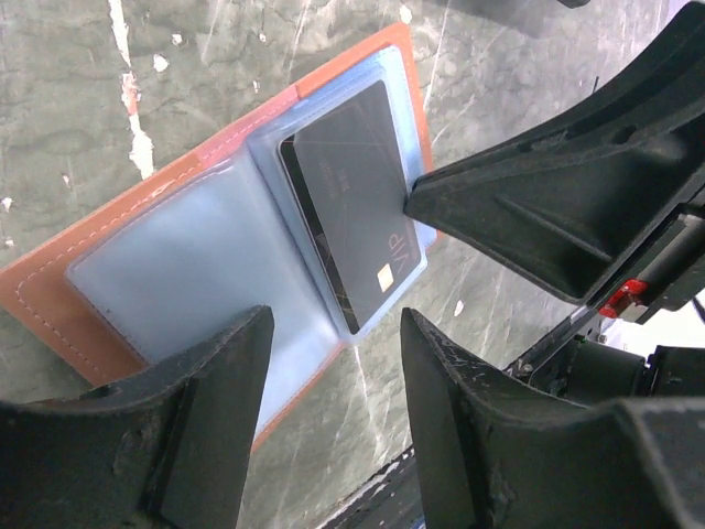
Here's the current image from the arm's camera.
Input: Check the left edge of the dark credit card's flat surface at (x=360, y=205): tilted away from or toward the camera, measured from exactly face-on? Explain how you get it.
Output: Normal (right, down, forward): [0.73, 0.22, -0.65]
Result: Toward
